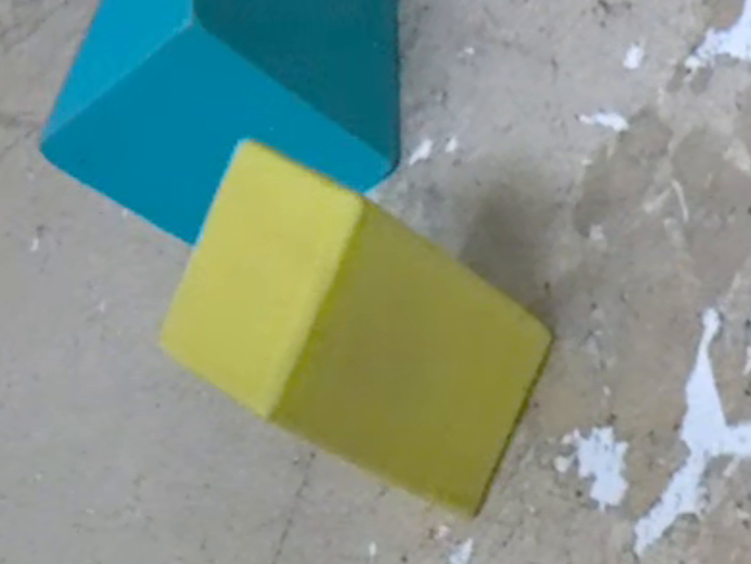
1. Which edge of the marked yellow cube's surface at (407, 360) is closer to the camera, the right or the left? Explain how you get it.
Normal (right, down, forward): (0.42, 0.21, -0.88)
Result: Left
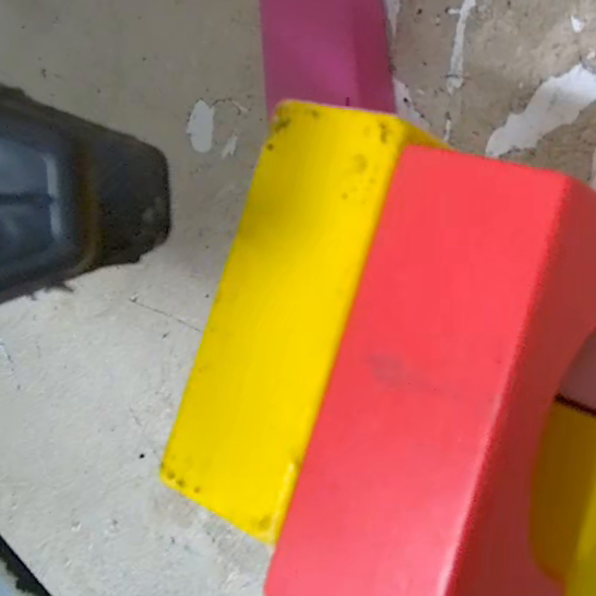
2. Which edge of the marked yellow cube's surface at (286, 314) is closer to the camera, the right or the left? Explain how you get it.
Normal (right, down, forward): (-0.76, -0.18, -0.62)
Result: Right
